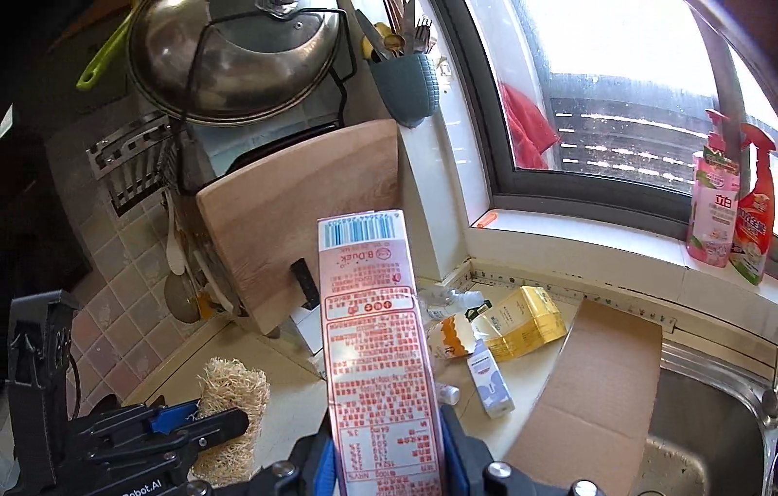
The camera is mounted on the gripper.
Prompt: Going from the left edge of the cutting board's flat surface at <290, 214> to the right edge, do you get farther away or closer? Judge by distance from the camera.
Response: Farther away.

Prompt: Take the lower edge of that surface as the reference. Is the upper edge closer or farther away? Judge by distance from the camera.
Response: Closer.

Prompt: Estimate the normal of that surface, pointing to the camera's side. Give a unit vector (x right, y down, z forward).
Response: x=0.76, y=0.37, z=-0.53

